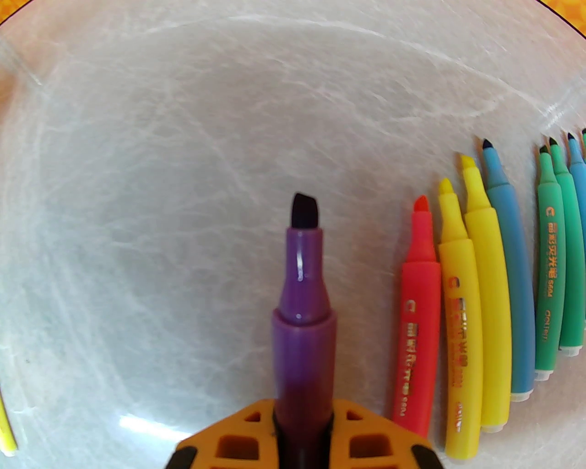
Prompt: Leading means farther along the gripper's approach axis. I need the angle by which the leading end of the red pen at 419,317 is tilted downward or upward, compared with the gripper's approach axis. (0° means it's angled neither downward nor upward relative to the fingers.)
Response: 53° up

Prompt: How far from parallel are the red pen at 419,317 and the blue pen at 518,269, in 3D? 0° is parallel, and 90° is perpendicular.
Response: 10°

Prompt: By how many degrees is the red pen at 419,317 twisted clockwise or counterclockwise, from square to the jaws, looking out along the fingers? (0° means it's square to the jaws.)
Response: 5° CW

